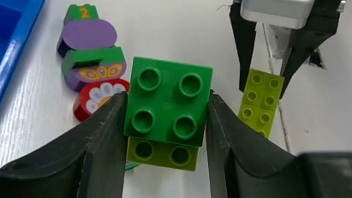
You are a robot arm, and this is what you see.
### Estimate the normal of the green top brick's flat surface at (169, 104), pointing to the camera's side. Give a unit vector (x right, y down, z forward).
[-0.05, 0.01, -1.00]

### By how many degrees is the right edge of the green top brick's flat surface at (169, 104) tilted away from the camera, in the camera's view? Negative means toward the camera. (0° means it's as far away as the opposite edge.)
-4

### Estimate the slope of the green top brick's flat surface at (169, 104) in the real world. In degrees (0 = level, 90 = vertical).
37 deg

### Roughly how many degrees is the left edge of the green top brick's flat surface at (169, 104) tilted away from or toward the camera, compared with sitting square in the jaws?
away from the camera by 2 deg

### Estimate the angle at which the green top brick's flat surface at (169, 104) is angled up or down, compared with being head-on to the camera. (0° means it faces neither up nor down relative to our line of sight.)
down by 1 deg

